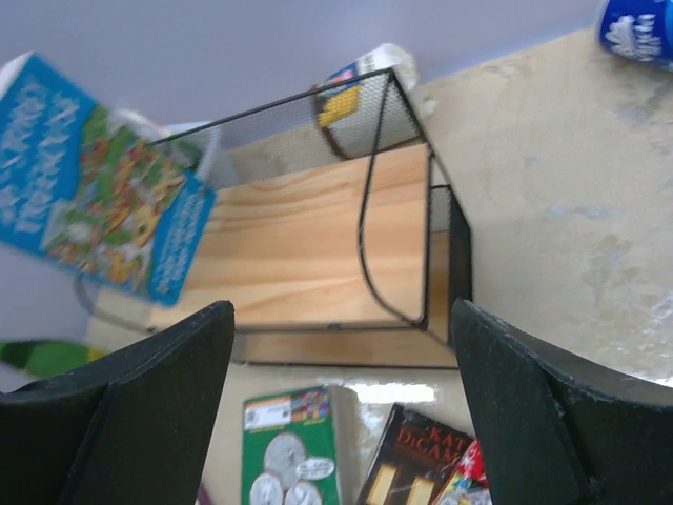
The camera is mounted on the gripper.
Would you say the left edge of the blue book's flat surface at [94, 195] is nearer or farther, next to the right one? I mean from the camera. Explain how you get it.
Normal (right, down, forward): x=0.86, y=0.03, z=-0.51
Result: nearer
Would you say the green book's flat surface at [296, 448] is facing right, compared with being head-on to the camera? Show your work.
Normal (right, down, forward): x=-0.52, y=-0.38, z=-0.77
Result: no
